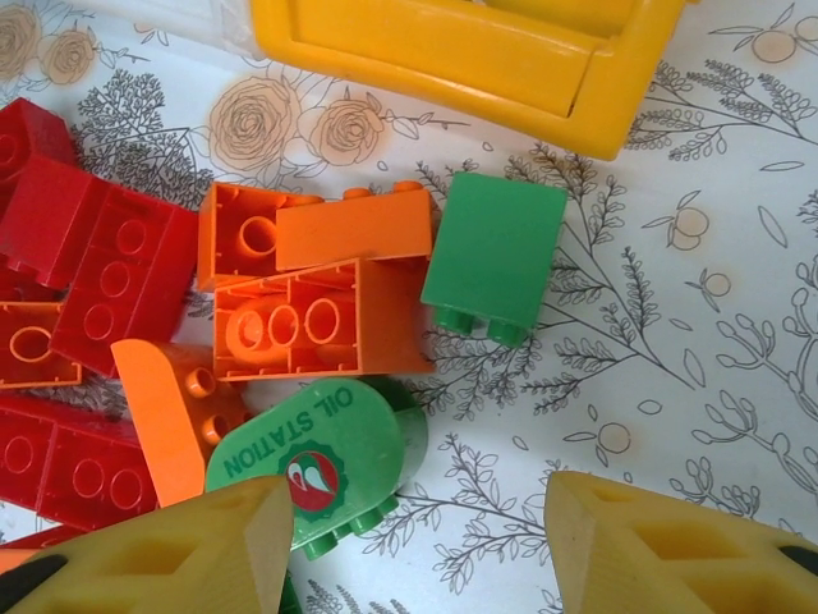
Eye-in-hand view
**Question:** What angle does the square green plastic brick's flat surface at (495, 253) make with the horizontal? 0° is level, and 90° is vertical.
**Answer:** 0 degrees

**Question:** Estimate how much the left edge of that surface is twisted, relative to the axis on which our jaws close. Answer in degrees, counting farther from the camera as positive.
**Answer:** 14

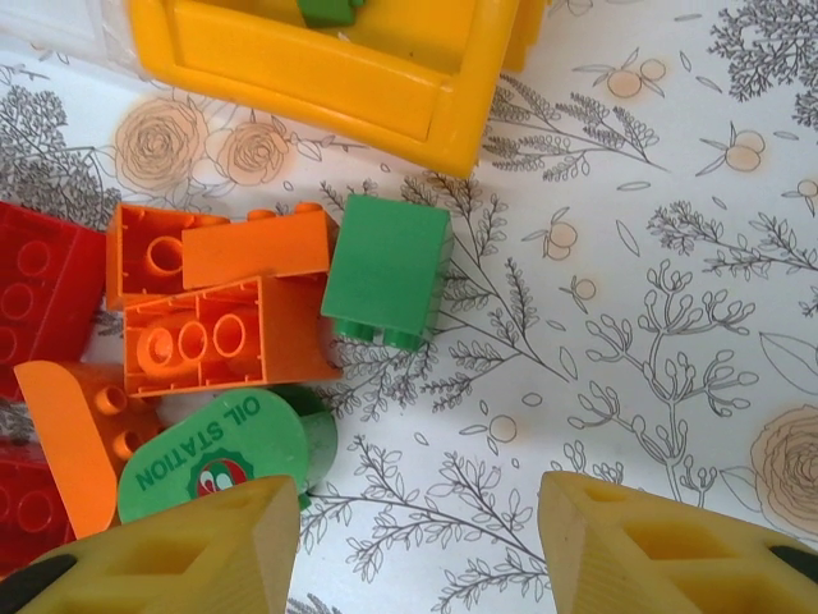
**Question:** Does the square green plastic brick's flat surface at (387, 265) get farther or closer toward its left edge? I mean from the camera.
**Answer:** farther

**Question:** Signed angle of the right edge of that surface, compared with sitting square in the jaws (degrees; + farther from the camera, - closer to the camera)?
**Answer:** -7

